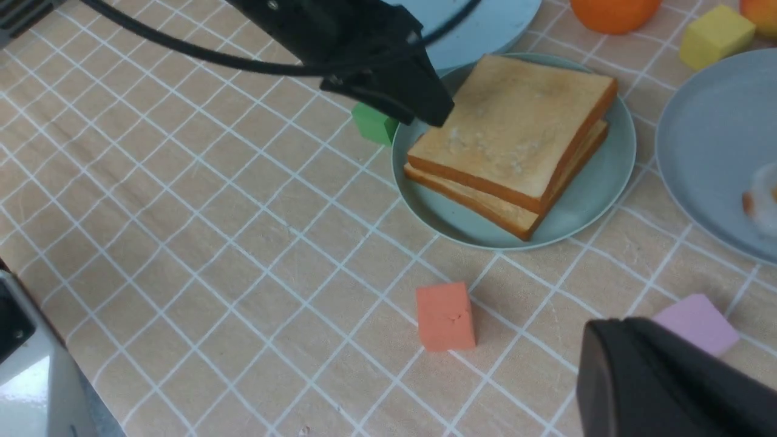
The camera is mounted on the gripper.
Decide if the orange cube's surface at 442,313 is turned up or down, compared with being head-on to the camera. Up
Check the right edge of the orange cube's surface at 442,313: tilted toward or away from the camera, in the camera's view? Toward
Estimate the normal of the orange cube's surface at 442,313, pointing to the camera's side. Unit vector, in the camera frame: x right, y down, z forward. x=-0.24, y=-0.45, z=-0.86
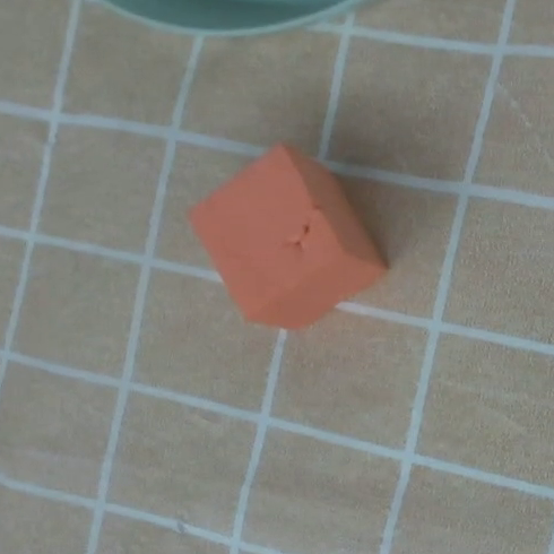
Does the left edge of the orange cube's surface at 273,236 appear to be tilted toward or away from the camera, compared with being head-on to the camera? Away
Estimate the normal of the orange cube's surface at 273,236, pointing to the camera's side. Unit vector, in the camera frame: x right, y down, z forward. x=-0.42, y=-0.09, z=-0.90
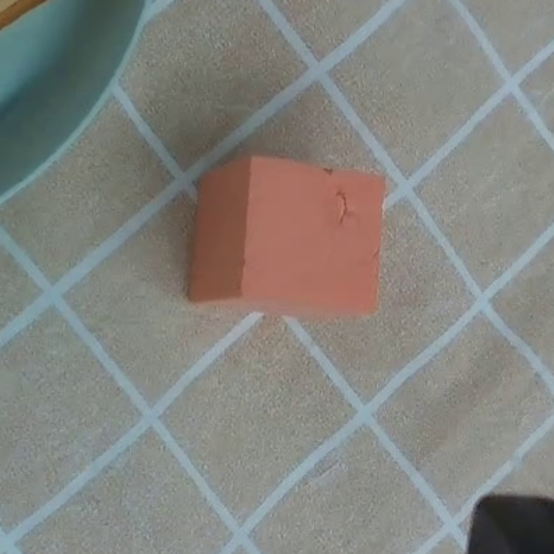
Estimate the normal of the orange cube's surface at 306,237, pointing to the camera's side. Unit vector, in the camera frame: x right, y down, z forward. x=0.45, y=-0.07, z=-0.89
